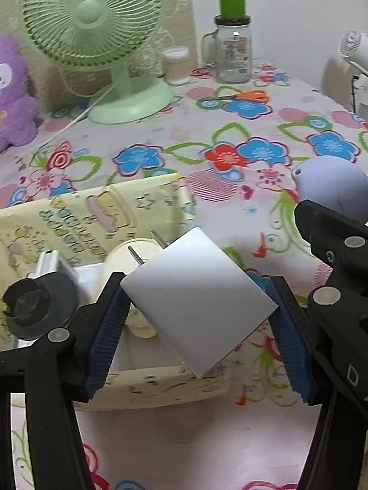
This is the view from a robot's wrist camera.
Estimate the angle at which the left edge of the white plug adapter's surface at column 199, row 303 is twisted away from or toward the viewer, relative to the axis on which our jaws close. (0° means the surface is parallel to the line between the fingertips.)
Away from the viewer by 2 degrees.
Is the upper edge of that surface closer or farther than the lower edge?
Farther.
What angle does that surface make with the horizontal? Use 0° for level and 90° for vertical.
11 degrees.
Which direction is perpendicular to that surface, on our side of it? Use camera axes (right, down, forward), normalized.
[-0.05, -0.43, -0.90]
